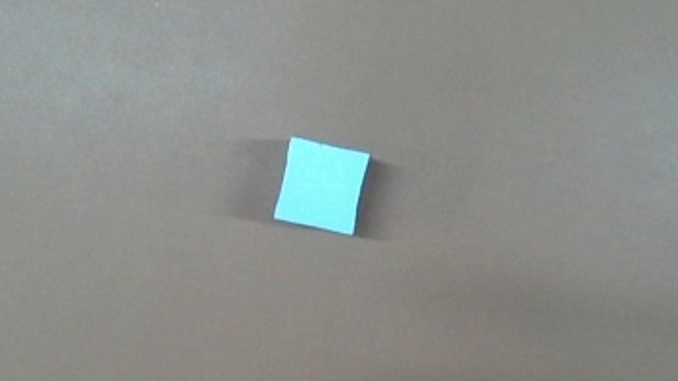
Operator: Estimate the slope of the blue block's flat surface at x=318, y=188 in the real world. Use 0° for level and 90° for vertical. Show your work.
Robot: Normal (right, down, forward): x=-0.03, y=0.04, z=-1.00
Up: x=0.02, y=0.01, z=-1.00
Result: 3°
